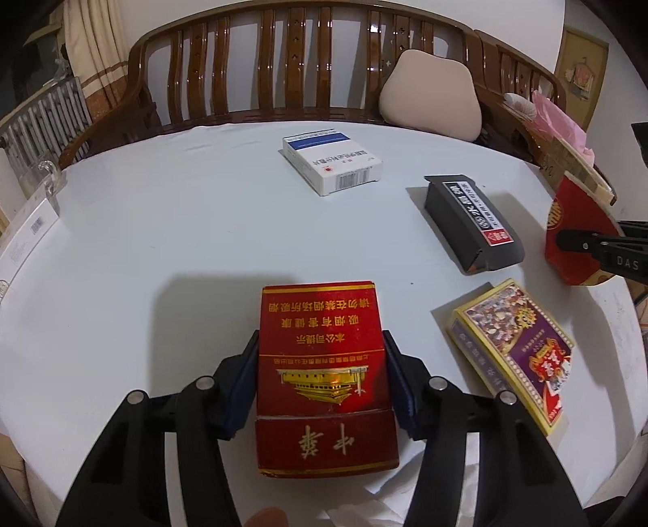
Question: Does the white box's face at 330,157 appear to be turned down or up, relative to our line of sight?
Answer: up

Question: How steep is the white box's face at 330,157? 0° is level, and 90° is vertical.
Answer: 1 deg

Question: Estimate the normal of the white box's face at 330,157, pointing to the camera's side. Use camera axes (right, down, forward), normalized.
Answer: x=0.03, y=-0.58, z=-0.82

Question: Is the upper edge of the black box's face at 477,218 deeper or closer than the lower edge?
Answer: deeper

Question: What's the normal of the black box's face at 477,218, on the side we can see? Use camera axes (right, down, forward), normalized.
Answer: x=-0.01, y=-0.58, z=-0.81

